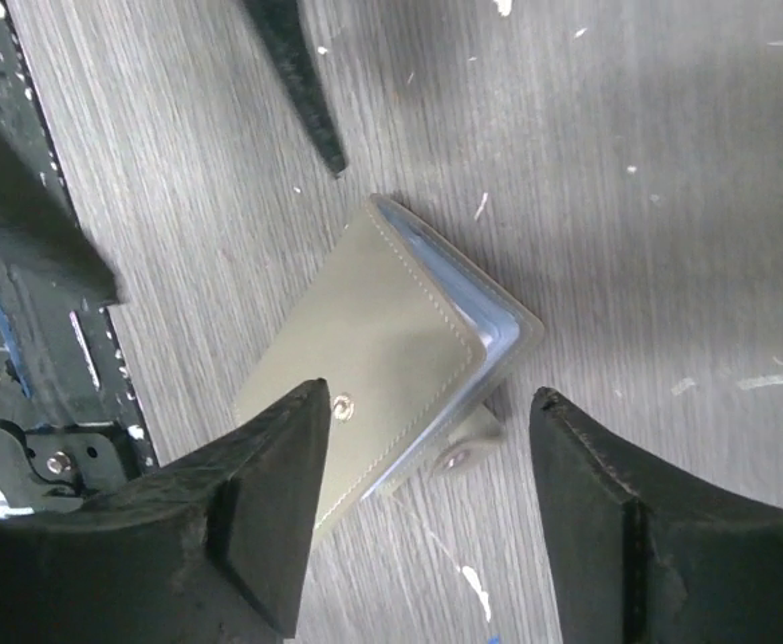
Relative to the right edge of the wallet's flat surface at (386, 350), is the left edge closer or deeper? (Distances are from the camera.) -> deeper
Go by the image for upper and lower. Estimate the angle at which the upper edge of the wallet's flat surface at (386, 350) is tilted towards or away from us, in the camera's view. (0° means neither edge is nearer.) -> away by 6 degrees
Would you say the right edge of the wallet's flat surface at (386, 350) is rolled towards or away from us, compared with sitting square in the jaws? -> towards
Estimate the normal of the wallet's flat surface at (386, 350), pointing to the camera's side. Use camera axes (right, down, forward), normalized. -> [-0.67, -0.11, -0.74]
